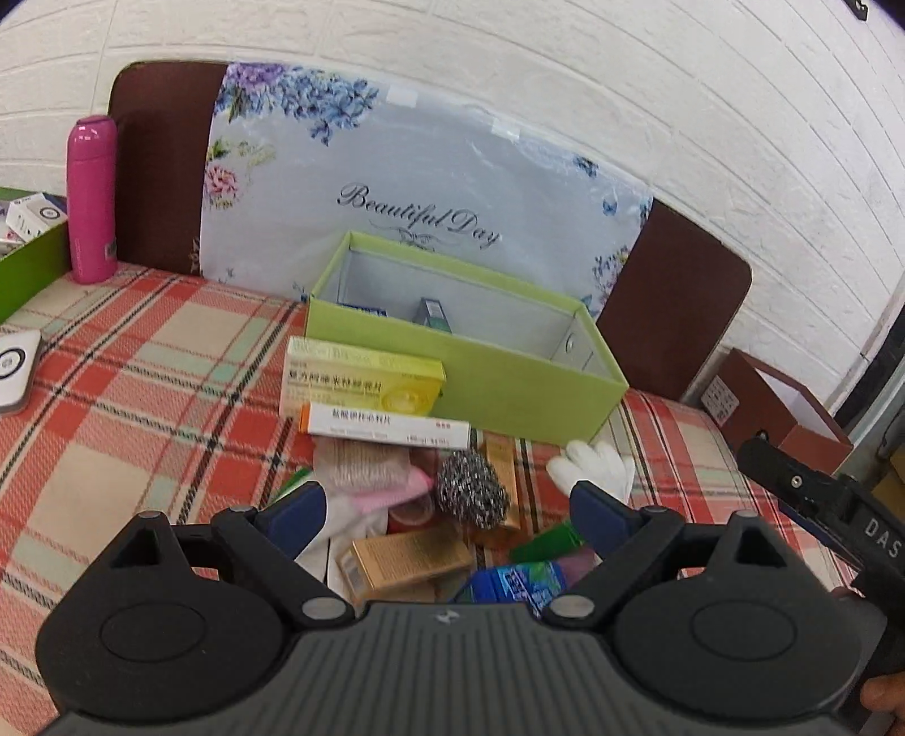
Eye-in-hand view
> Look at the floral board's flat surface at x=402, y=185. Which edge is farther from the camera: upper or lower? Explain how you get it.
Normal (right, down, forward): x=0.06, y=0.57, z=-0.82
Result: the lower edge
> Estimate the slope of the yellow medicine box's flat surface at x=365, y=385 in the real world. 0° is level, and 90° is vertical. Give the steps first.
Normal (right, down, forward): x=0.18, y=0.59, z=-0.79
Up: x=0.32, y=-0.76, z=-0.56
Result: 87 degrees
